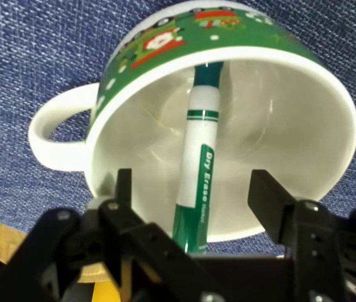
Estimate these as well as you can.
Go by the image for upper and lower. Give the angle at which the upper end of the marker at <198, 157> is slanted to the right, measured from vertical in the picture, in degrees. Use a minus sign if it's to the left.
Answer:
6
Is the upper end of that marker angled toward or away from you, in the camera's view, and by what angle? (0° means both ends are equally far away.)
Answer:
1° away
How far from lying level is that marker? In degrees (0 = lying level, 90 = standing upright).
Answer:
43°
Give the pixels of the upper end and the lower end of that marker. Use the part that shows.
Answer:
<208, 62> and <187, 252>
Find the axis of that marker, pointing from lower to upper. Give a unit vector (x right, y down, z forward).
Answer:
(0.11, -0.99, 0.04)
